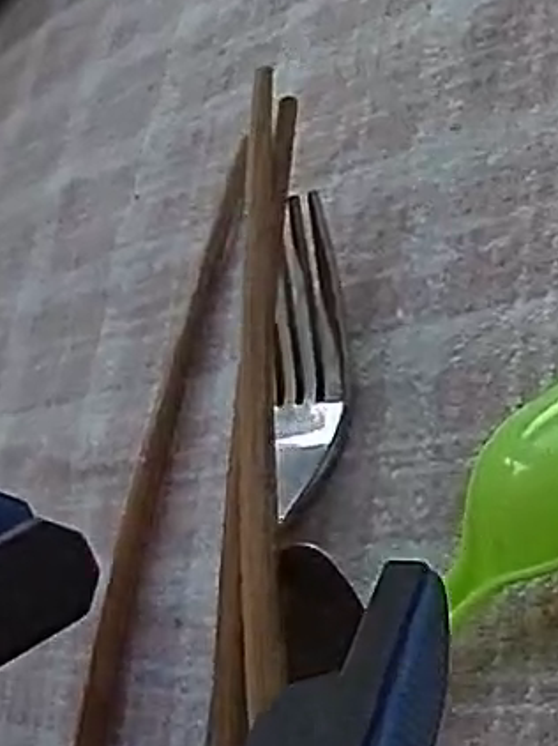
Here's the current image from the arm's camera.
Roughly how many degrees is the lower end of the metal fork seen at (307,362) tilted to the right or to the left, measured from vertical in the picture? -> 0 degrees
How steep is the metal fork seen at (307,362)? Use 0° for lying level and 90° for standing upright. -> 12 degrees
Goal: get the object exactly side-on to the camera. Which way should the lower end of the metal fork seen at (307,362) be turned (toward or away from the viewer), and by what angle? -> turn it away from the viewer by 11 degrees
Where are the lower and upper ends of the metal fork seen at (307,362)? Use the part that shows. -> (309,531) and (310,193)
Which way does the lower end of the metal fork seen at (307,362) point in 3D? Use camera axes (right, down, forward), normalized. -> (-0.01, 0.98, -0.18)
